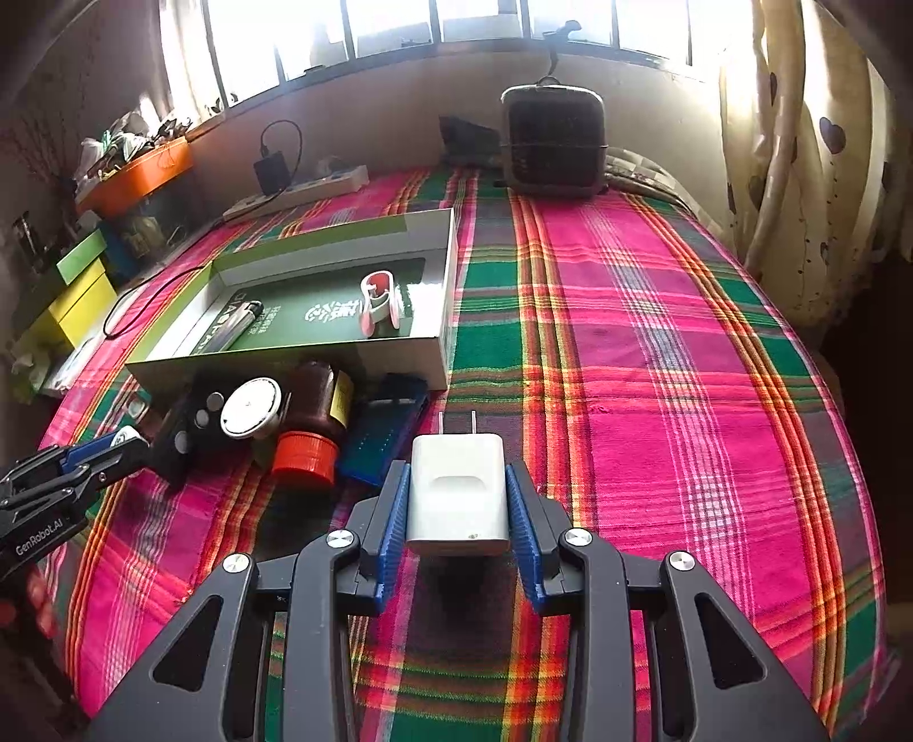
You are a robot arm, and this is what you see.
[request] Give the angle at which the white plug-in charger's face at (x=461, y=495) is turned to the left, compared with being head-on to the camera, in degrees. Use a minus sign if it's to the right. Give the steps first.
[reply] Normal (right, down, forward): x=-0.02, y=-0.63, z=-0.77
Result: 0
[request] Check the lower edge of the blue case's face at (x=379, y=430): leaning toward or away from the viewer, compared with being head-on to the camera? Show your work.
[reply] Normal (right, down, forward): x=-0.13, y=-0.61, z=-0.78
Result: toward the viewer
